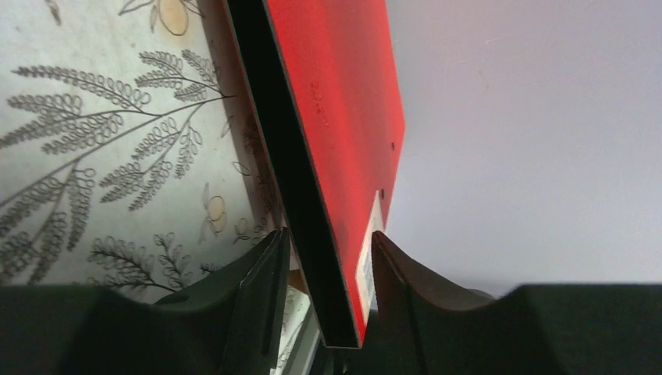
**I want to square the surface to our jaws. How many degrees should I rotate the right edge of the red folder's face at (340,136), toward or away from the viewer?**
Turn it 70 degrees toward the viewer

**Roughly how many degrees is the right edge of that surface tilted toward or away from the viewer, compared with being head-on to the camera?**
73 degrees away from the viewer

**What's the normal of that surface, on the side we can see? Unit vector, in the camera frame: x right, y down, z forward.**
[0.94, -0.08, -0.33]

